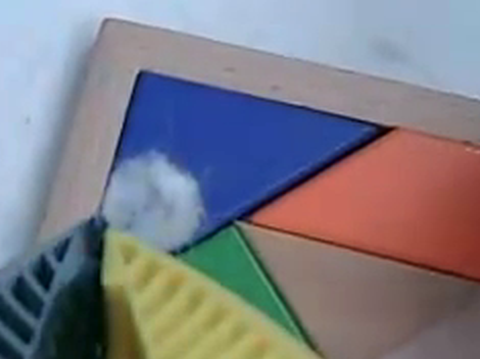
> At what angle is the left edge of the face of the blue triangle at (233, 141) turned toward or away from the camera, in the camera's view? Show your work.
Normal (right, down, forward): (0.09, -0.26, -0.96)
Result: Toward by 5°
